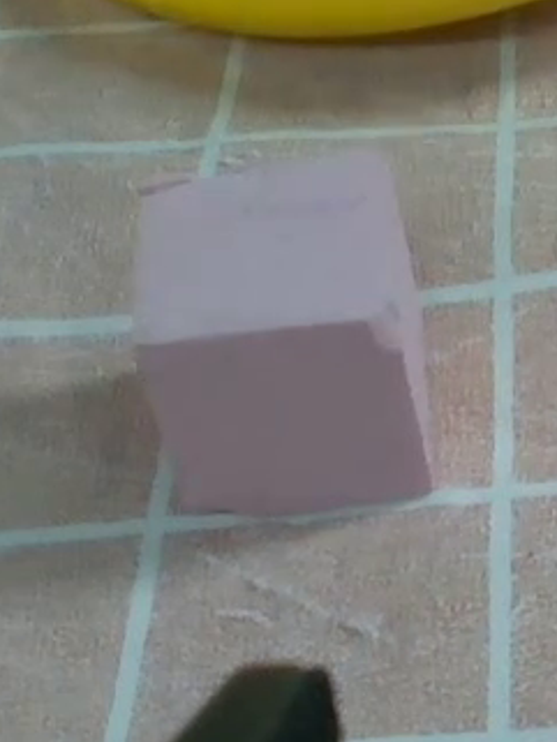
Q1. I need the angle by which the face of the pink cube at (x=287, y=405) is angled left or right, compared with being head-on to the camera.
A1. Left by 3 degrees

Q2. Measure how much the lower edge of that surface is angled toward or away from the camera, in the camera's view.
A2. Away by 44 degrees

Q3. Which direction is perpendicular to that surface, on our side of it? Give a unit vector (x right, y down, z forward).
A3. [-0.05, 0.69, -0.73]

